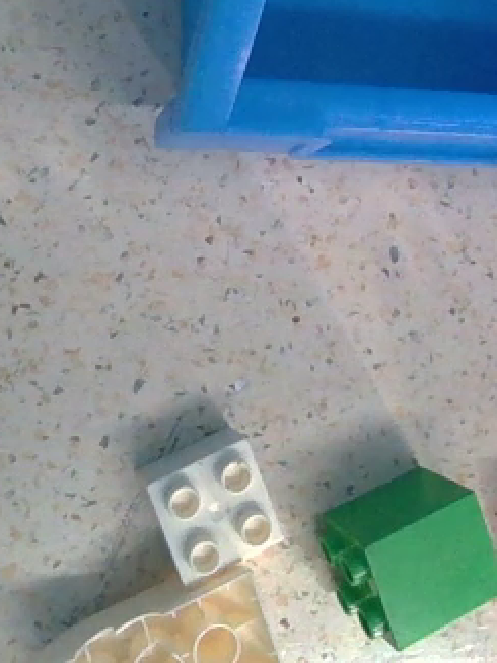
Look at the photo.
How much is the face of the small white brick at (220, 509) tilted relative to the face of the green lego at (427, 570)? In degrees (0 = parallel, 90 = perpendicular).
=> 2°.
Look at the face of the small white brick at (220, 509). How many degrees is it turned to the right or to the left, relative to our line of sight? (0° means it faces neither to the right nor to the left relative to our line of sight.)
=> 15° to the right.
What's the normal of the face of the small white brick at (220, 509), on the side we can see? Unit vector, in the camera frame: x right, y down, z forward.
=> (0.28, 0.02, -0.96)
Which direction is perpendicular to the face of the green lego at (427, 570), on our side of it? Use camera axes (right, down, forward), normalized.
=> (0.28, 0.05, -0.96)
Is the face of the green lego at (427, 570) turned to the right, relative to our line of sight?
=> Yes.
